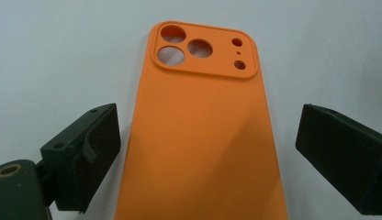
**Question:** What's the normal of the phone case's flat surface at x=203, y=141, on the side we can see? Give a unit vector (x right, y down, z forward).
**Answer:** x=0.14, y=-0.46, z=-0.87

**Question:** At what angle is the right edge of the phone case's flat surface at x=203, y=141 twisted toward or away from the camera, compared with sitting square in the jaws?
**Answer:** 7° away from the camera.

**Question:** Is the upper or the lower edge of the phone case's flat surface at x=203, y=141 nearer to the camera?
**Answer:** The lower edge.

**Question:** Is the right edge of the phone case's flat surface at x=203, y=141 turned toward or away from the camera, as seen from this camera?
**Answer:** Away from the camera.

